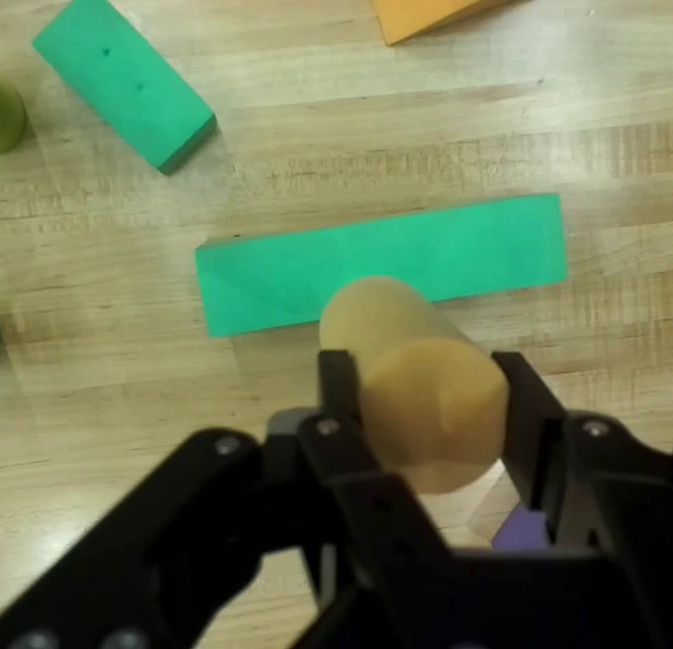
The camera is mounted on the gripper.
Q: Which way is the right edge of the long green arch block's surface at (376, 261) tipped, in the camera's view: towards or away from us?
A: Away.
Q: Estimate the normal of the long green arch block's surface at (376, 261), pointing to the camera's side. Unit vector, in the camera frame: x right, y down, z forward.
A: (0.12, 0.15, -0.98)
